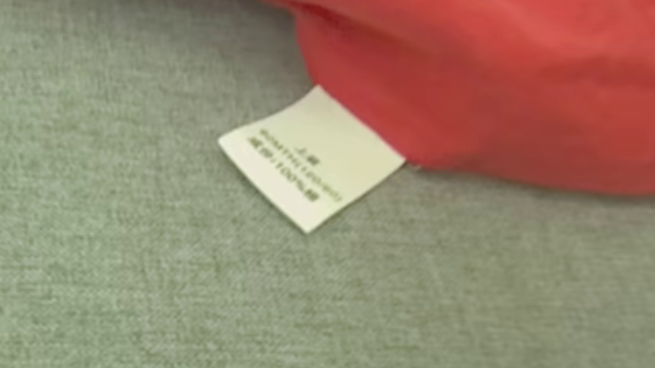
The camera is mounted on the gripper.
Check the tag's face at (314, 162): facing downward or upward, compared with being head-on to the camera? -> Up.
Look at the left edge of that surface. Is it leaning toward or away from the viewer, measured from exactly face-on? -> Toward.
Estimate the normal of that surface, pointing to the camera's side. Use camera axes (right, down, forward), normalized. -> [0.34, -0.65, -0.69]
